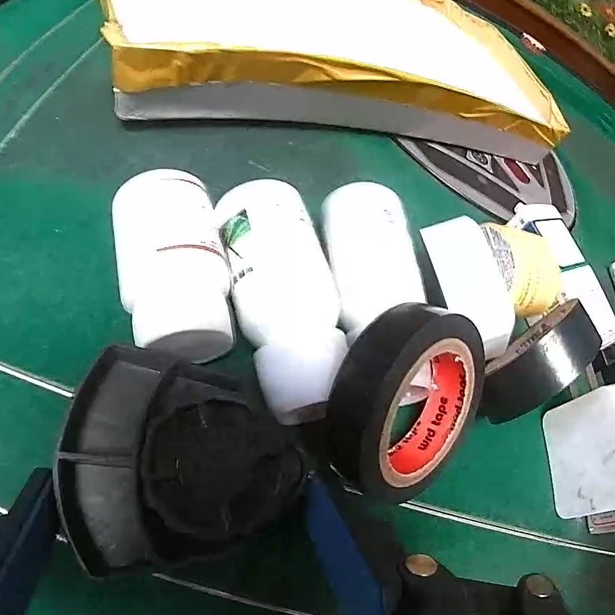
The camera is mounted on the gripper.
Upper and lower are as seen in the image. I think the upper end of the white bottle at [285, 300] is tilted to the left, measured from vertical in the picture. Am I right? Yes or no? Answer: yes
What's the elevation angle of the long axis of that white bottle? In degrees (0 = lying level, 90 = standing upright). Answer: 10°
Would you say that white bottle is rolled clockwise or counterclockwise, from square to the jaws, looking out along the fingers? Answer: CCW
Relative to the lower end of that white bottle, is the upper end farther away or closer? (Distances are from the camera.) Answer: farther away
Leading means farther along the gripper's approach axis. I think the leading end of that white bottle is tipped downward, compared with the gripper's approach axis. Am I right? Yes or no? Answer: no
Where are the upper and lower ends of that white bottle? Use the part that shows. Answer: [254, 181] and [310, 420]
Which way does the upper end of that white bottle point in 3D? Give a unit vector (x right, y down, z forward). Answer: [-0.22, -0.94, 0.25]
